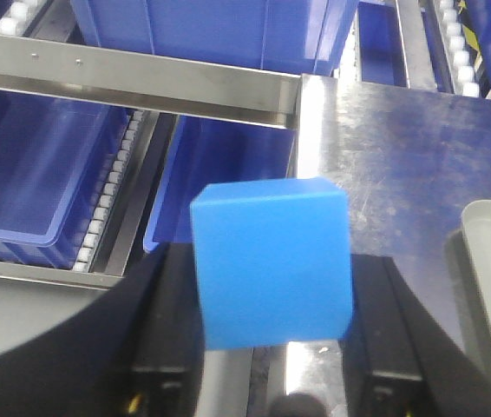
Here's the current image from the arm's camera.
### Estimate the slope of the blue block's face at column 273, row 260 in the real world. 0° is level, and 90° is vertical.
66 deg

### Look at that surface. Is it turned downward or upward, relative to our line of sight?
downward

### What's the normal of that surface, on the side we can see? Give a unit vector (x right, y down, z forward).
(0.01, 0.44, -0.90)

